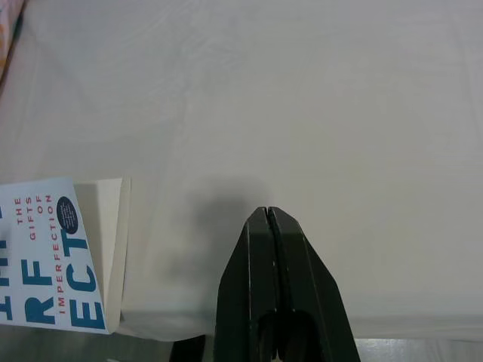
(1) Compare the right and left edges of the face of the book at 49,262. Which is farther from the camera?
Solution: left
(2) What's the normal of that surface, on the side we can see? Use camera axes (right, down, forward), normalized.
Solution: x=-0.36, y=0.07, z=-0.93
